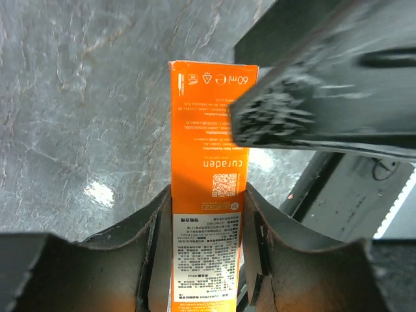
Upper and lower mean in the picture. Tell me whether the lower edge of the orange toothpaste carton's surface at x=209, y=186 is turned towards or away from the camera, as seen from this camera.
away from the camera
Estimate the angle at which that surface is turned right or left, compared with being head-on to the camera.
right by 8 degrees
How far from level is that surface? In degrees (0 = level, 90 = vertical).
11 degrees
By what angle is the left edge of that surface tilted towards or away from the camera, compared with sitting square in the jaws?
towards the camera by 8 degrees
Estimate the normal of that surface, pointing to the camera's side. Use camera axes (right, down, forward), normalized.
x=0.12, y=0.25, z=-0.96
